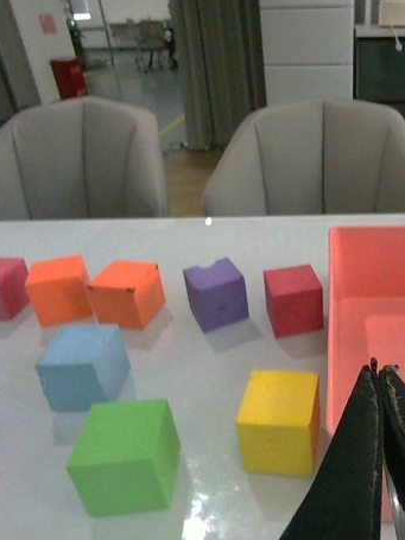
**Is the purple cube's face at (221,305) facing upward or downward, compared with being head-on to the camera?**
downward

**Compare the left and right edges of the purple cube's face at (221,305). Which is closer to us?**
the left edge

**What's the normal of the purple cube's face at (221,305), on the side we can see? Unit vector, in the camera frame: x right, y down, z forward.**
[0.30, 0.46, -0.83]

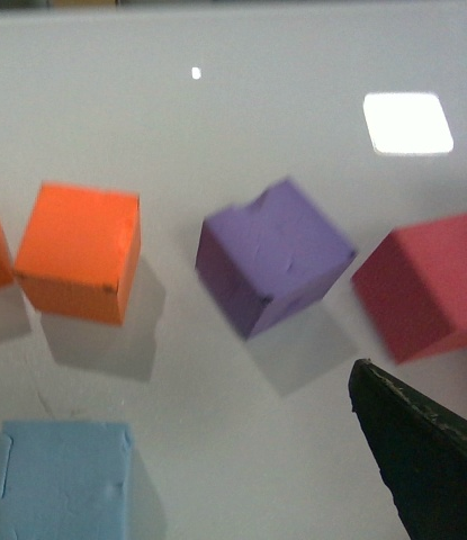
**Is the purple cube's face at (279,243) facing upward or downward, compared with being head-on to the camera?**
upward

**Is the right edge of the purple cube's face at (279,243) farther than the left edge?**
yes

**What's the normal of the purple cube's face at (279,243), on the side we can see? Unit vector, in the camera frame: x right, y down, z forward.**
[0.15, -0.44, -0.89]

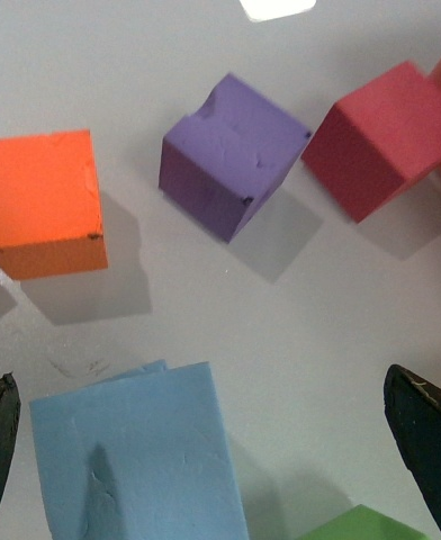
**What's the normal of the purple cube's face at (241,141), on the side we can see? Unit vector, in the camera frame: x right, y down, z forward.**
[0.17, -0.29, -0.94]

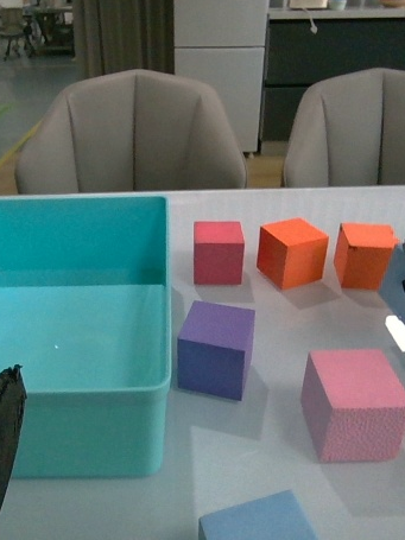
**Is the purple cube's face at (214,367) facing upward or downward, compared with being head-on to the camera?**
downward

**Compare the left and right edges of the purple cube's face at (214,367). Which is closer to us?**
the right edge

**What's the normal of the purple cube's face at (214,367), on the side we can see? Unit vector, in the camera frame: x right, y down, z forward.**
[-0.23, 0.55, -0.80]

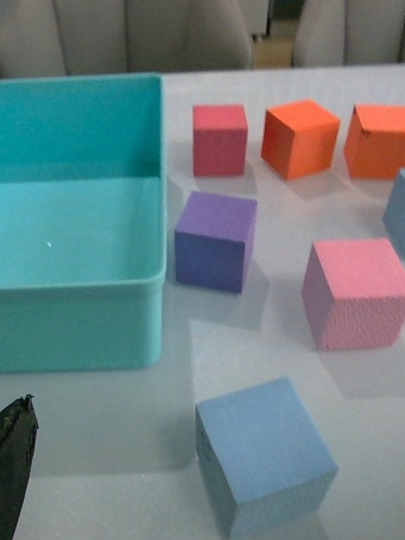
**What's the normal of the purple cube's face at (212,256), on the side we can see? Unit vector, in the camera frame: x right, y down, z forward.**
[-0.23, 0.70, -0.68]

